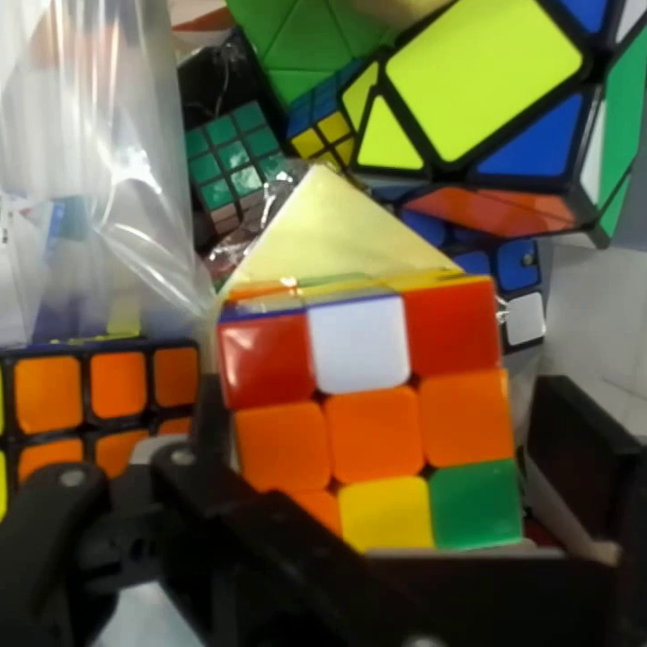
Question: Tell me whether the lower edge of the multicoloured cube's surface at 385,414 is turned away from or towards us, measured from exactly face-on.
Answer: Away.

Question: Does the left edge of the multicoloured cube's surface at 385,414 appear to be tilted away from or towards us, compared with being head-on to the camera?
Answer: Towards.

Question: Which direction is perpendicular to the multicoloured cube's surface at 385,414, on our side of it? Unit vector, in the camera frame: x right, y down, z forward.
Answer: [0.10, 0.19, -0.98]

